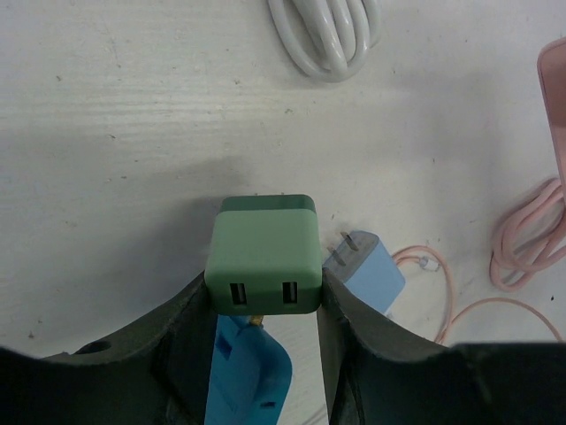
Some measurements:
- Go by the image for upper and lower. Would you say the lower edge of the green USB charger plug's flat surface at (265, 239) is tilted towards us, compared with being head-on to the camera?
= Yes.
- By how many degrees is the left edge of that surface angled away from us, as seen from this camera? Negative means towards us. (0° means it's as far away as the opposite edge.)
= 4
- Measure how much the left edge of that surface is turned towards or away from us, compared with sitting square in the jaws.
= 1 degree away.
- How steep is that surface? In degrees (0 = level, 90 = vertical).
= 62 degrees.
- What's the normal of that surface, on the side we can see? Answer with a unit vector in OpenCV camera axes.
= (-0.02, -0.72, -0.69)
